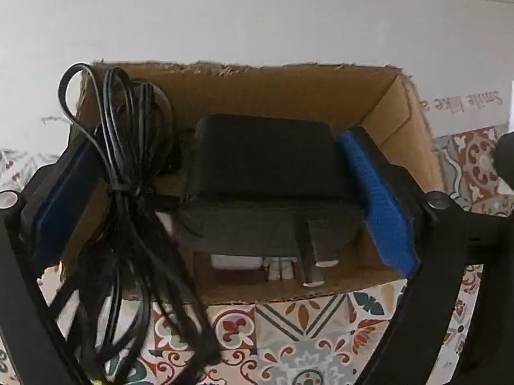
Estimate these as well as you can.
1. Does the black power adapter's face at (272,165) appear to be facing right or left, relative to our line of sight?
Right.
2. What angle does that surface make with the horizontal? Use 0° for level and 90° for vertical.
22 degrees.
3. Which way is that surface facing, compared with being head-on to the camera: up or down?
Up.
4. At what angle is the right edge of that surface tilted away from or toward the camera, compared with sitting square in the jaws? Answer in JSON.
{"direction": "away", "degrees": 1}
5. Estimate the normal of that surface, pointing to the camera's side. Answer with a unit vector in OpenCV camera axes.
x=0.09, y=-0.59, z=-0.80
